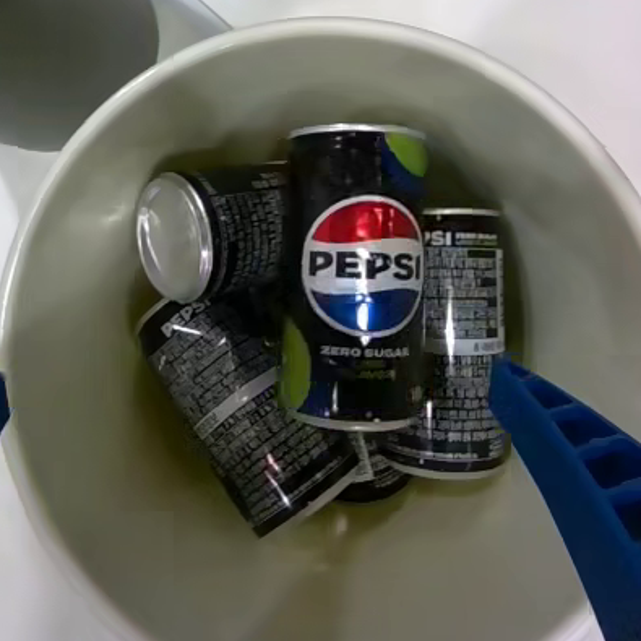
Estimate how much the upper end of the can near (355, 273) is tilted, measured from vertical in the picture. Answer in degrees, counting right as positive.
-2

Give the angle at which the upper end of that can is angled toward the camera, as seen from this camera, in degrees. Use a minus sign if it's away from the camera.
4

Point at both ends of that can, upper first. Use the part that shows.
(351, 124) and (359, 430)

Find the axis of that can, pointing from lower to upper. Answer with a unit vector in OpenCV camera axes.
[-0.02, -0.99, -0.13]

